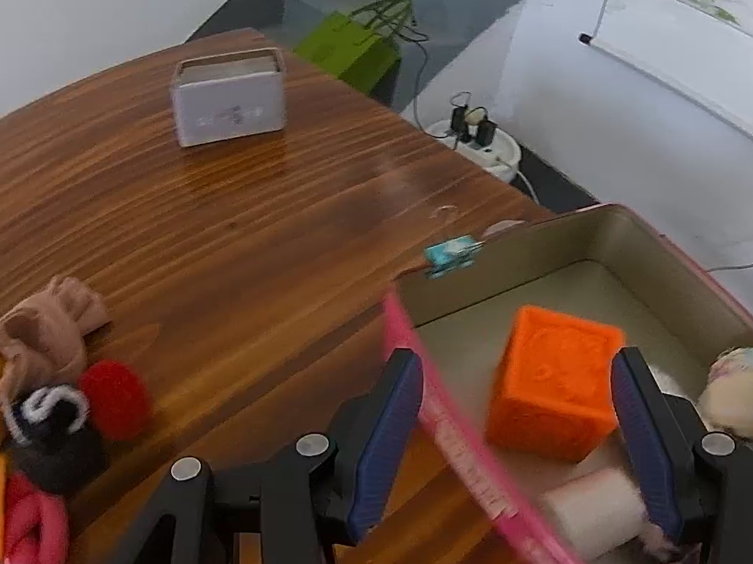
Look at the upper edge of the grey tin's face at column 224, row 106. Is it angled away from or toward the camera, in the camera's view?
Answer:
toward
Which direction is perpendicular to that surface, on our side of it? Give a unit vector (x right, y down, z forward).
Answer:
(0.33, 0.67, -0.67)
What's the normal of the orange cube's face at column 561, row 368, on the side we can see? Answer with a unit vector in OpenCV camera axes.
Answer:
(0.03, -0.64, -0.77)
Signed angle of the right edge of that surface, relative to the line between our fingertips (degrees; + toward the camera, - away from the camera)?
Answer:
-14
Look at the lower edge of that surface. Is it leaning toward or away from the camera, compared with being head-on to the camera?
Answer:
toward
